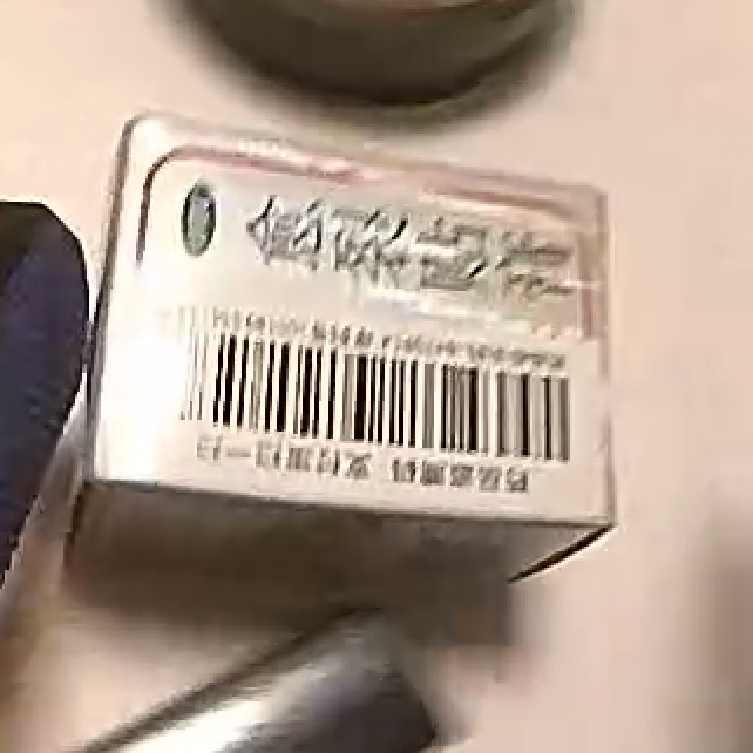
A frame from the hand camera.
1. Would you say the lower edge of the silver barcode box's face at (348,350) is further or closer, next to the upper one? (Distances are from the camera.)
Closer.
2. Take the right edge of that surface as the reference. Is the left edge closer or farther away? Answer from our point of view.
Closer.
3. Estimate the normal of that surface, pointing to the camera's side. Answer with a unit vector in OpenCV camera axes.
x=0.26, y=-0.22, z=-0.94
